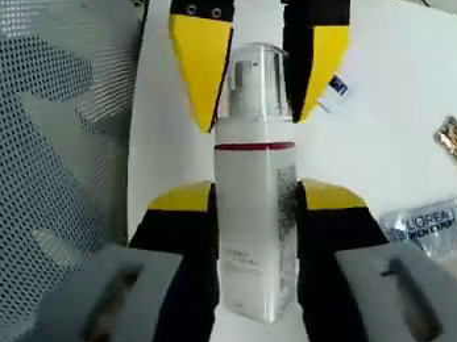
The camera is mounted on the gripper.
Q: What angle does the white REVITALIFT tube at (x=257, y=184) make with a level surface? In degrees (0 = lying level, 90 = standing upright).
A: 24 degrees
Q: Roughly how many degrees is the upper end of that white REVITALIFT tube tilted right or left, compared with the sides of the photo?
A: 0 degrees
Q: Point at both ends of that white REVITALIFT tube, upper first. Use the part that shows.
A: (x=256, y=44) and (x=258, y=321)
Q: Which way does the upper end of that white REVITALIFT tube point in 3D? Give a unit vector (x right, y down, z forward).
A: (0.01, -1.00, -0.03)
